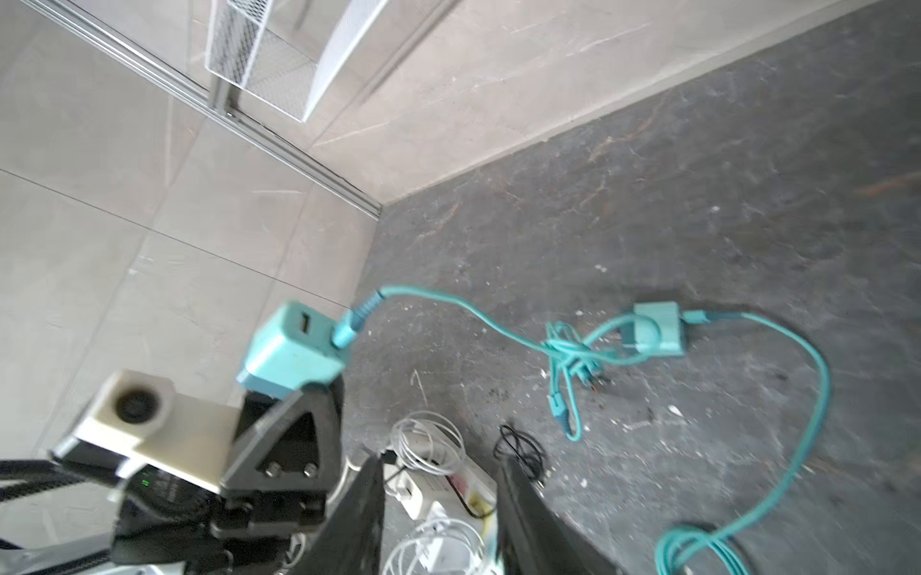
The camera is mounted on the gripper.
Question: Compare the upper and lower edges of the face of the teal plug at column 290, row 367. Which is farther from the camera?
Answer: Lower

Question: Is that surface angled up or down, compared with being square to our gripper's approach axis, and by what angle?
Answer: 12° down

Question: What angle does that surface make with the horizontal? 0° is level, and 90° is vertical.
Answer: 84°

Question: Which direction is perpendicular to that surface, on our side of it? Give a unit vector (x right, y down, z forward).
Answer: x=0.21, y=0.62, z=-0.76

